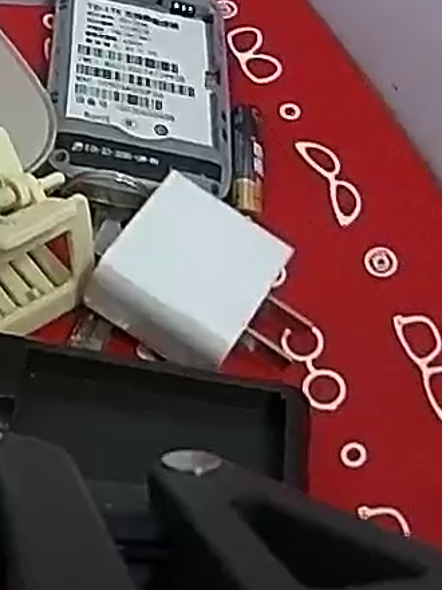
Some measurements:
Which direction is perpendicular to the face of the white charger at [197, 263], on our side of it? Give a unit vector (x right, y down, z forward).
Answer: (0.33, -0.49, -0.80)
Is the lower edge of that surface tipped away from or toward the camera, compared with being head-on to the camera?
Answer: toward
